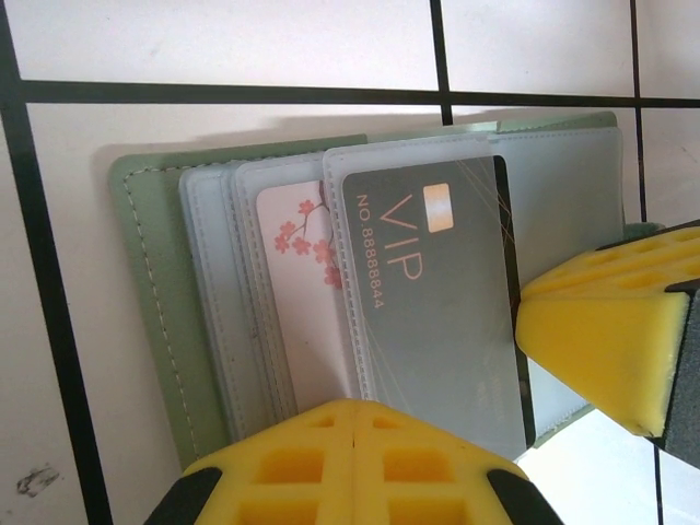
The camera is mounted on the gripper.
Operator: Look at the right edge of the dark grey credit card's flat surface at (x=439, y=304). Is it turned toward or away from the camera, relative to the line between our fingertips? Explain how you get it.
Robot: Normal (right, down, forward): x=0.53, y=0.02, z=-0.85
Line between the fingertips: x=1.00, y=0.00, z=0.00
Result: Away from the camera
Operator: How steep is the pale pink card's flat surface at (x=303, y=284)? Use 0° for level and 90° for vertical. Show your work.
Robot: Normal (right, down, forward): x=0.42, y=0.02, z=-0.91
Up: x=0.49, y=0.03, z=-0.87
Result: 4 degrees
